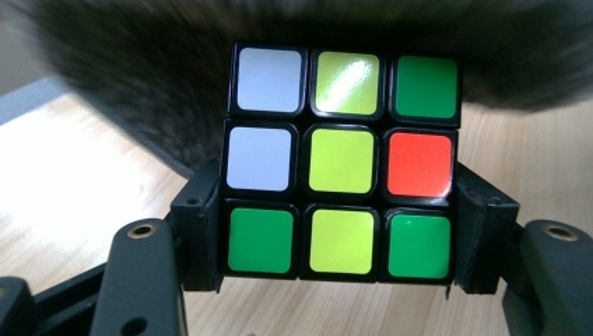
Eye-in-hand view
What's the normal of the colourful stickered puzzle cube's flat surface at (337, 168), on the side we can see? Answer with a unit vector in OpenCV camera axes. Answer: [-0.02, 0.01, -1.00]
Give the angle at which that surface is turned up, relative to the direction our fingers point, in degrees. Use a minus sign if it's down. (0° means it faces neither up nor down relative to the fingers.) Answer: 18
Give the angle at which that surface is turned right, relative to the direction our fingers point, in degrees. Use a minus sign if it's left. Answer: -1
